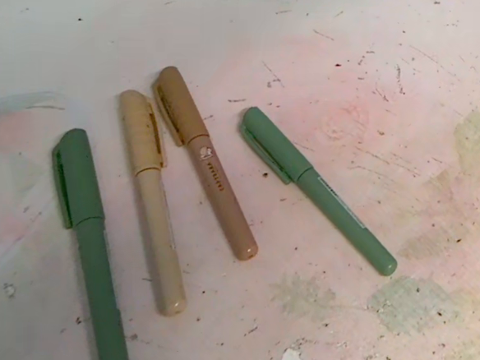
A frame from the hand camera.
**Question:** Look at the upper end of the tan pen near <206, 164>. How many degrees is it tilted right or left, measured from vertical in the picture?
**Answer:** 25° left

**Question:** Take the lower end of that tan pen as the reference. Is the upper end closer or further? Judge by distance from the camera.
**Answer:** further

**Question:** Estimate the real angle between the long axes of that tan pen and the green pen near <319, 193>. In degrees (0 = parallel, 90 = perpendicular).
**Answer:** 13°

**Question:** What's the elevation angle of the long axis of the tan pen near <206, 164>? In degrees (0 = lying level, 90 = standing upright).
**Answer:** 1°

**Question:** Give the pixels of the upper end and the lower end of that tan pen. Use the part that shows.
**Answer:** <161, 69> and <251, 257>

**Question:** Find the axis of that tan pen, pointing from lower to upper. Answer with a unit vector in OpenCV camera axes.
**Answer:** (-0.40, -0.77, 0.50)

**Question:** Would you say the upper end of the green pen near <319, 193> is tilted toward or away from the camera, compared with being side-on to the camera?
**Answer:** away from the camera

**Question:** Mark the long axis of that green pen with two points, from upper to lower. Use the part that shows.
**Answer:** <242, 113> and <393, 271>

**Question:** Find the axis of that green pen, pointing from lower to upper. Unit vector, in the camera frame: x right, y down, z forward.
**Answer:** (-0.60, -0.67, 0.44)

